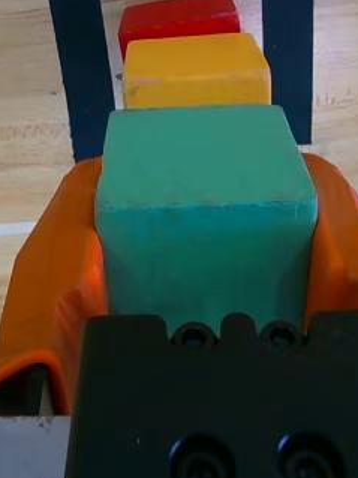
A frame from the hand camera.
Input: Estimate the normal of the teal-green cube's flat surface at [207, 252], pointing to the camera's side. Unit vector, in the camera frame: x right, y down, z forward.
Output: (0.05, 0.59, -0.81)
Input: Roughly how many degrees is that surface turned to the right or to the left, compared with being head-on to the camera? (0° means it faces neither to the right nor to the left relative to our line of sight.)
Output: right by 6 degrees
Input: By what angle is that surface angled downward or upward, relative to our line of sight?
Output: down by 37 degrees
